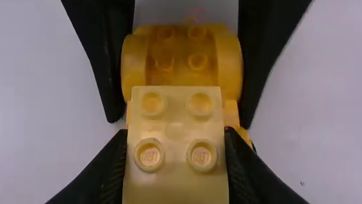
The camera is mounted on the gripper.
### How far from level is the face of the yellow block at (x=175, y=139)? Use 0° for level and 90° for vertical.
3°

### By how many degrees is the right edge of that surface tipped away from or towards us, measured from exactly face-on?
1° towards

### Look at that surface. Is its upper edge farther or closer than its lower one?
Farther

